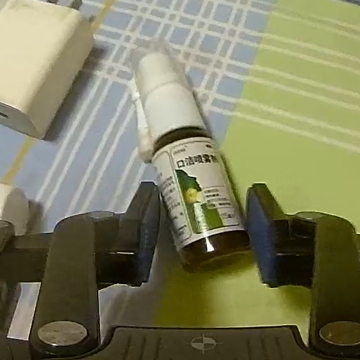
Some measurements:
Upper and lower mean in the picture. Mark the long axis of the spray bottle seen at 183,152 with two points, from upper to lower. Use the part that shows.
146,44 and 223,259
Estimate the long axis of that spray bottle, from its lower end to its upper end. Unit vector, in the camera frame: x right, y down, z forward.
x=-0.28, y=-0.83, z=0.48
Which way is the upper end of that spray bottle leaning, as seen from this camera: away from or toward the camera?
away from the camera
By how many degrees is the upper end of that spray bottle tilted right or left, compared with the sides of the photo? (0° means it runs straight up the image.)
20 deg left
